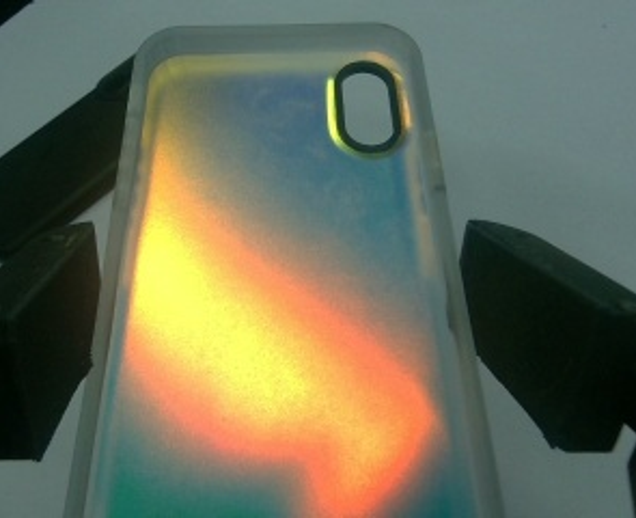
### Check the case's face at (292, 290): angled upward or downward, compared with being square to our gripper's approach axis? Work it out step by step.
Normal (right, down, forward): [0.09, -0.40, -0.91]
Fingers: [-0.15, -0.31, 0.94]
Result: up

